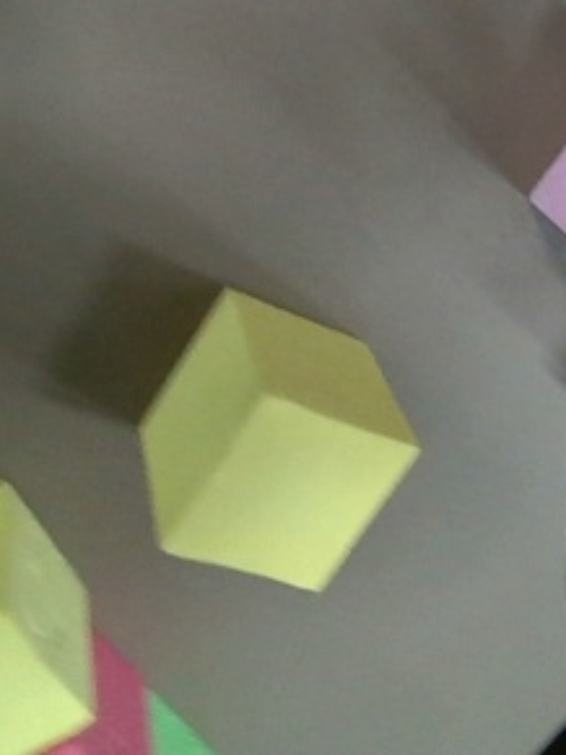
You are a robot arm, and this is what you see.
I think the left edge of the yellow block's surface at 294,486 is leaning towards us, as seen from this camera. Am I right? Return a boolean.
True
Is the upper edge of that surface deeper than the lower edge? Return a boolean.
False
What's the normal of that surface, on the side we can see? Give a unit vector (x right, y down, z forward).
[0.23, 0.57, -0.79]
